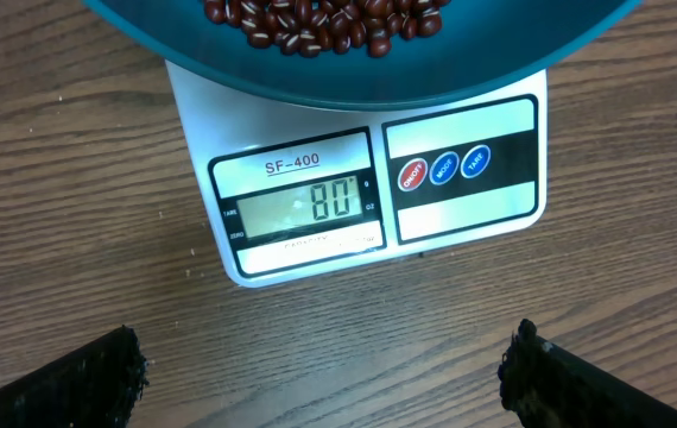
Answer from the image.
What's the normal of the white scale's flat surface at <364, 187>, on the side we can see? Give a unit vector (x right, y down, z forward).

(0.11, 0.30, -0.95)

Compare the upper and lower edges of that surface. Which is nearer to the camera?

Upper

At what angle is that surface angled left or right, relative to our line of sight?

10 deg right

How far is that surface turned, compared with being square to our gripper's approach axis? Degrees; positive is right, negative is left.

6

